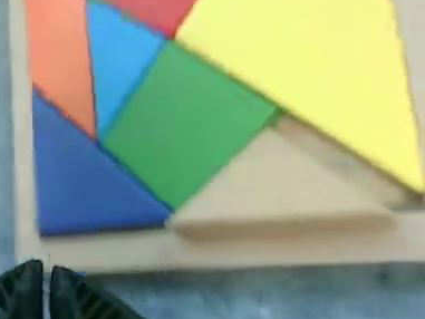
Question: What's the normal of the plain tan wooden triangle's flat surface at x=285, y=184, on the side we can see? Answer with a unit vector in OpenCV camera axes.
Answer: [-0.35, -0.11, -0.93]

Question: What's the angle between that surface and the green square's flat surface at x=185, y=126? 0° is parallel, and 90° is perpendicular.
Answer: 2°

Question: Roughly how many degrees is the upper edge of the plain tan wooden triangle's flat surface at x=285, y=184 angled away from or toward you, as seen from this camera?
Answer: Away by 4°

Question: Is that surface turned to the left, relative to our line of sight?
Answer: Yes

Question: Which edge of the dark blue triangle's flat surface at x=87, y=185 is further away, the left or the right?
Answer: Left

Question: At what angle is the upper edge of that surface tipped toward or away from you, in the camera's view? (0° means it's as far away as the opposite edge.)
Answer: Away by 6°

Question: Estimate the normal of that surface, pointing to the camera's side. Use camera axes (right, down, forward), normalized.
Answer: [-0.39, -0.13, -0.91]

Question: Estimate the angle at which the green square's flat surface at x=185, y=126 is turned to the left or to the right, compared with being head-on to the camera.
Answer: Left by 25°

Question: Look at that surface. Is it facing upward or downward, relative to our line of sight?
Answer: Up

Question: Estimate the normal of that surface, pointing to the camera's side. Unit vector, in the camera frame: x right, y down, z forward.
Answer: [-0.37, -0.14, -0.92]

